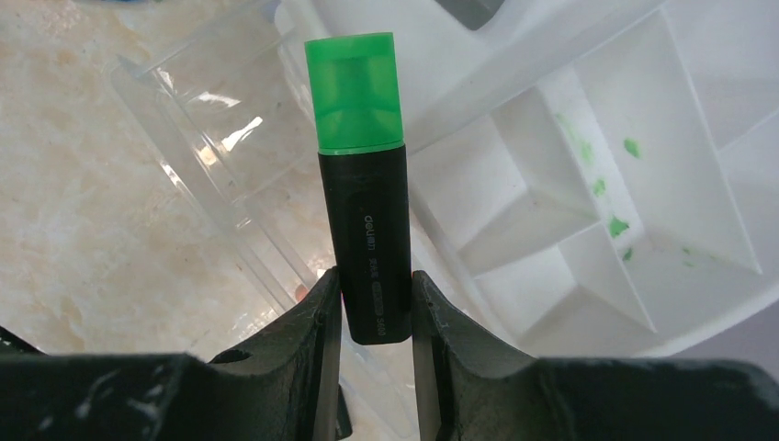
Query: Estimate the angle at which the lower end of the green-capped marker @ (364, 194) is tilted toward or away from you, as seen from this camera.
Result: away by 21°
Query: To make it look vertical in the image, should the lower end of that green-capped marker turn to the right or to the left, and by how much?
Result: turn it left by 6°
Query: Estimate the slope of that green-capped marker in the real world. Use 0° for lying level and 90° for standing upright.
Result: 12°
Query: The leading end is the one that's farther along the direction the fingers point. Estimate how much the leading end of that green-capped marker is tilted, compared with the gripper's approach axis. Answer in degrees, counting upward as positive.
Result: 63
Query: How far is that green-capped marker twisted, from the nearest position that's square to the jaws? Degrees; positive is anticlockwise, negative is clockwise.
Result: 5
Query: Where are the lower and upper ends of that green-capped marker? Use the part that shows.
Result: (380, 344) and (347, 36)
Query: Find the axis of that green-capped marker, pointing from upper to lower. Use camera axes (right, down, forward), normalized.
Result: x=0.08, y=0.92, z=0.37
